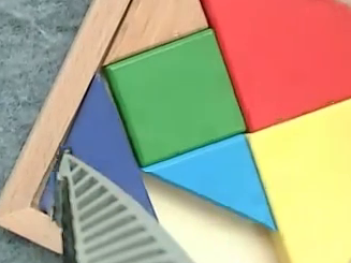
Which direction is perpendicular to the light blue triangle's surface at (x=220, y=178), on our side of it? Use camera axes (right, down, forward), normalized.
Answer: x=0.32, y=0.12, z=-0.94
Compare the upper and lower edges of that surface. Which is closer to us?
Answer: upper
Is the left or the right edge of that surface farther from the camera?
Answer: right
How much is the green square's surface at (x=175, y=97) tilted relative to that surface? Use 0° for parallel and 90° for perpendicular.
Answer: 1 deg
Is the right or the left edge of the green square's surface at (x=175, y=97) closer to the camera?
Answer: left
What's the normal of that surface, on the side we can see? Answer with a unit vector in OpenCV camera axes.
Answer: x=0.30, y=0.13, z=-0.94
